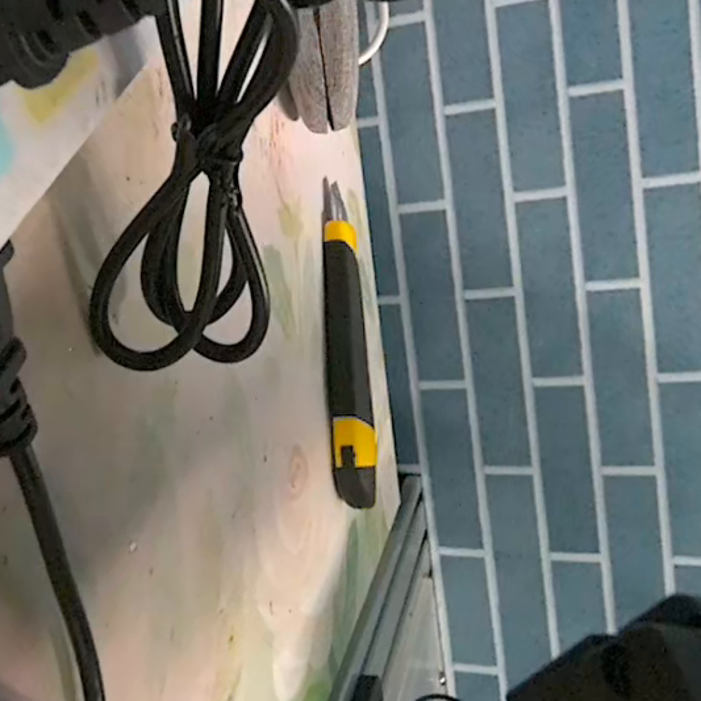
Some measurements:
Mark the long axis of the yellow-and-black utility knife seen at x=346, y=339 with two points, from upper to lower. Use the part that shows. x=334, y=178 and x=358, y=508
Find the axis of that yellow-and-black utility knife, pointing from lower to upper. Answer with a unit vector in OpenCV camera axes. [-0.07, -0.99, 0.09]
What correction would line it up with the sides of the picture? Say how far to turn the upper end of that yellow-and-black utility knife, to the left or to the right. turn it 4° right
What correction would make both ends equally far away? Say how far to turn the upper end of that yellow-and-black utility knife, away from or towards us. turn it 6° towards us
